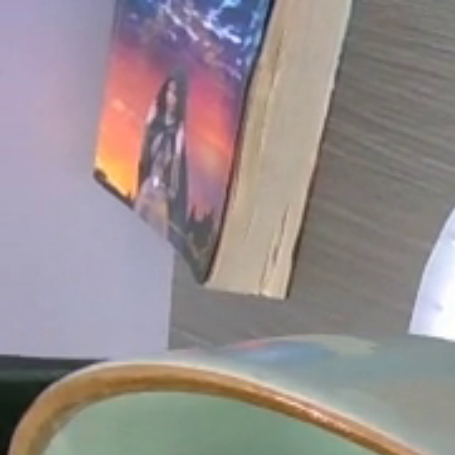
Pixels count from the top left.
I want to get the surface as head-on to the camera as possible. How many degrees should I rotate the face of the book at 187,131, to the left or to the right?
turn it right by 65°
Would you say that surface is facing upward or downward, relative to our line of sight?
up
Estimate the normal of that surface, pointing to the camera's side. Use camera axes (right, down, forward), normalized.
(-0.89, -0.11, -0.45)
